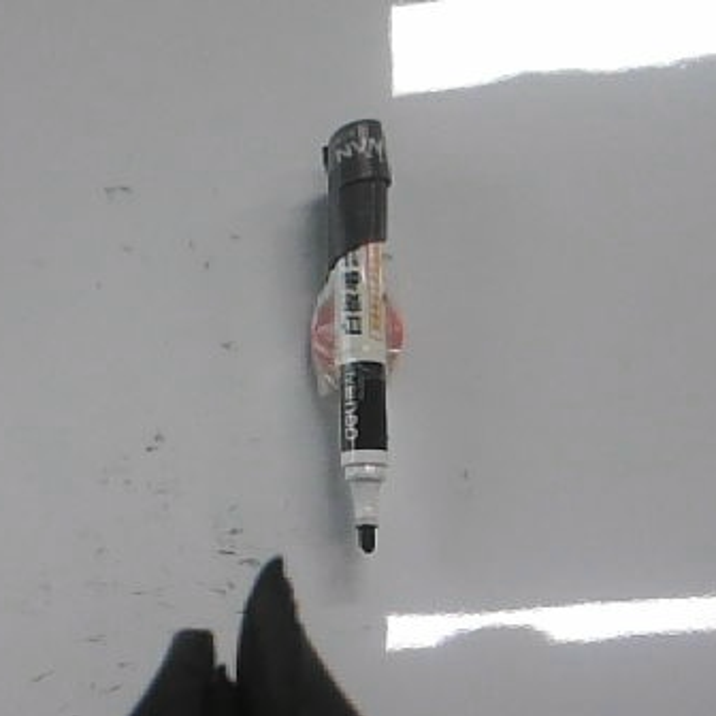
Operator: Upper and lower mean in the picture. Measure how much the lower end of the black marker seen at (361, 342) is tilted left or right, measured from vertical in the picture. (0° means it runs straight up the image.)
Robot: 2 deg right.
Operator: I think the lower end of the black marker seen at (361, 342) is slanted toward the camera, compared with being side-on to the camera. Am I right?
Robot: Yes.
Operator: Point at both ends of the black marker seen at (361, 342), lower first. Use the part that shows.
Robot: (369, 552) and (352, 121)
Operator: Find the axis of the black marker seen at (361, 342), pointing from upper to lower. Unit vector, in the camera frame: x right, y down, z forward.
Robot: x=0.04, y=0.96, z=-0.28
